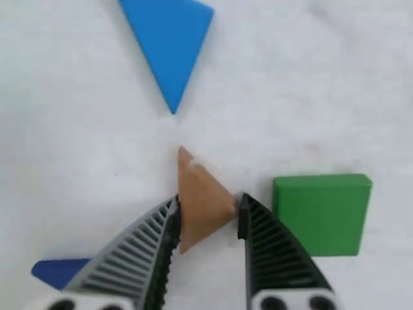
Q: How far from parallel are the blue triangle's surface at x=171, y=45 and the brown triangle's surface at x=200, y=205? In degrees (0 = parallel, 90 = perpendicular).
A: 11°
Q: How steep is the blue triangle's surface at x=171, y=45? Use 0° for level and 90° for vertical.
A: 2°
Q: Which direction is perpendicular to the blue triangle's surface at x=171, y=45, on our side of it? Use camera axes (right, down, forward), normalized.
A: [-0.01, 0.37, -0.93]
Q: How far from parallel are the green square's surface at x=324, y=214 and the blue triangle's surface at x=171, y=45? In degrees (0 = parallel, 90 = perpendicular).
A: 2°
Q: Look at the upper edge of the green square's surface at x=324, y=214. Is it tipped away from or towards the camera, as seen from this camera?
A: towards
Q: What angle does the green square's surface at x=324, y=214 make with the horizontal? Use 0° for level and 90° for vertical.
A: 2°
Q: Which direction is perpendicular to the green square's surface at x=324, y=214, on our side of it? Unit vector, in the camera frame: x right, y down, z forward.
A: [-0.03, 0.41, -0.91]
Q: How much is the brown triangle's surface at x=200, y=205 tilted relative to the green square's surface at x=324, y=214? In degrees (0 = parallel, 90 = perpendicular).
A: 13°
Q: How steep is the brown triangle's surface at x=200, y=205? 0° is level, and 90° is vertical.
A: 13°
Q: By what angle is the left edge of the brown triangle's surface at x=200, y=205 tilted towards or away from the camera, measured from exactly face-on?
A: 4° away
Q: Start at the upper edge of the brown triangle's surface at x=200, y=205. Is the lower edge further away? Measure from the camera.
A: yes
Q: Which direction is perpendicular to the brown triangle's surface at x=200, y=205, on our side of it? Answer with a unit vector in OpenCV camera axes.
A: [-0.05, 0.20, -0.98]
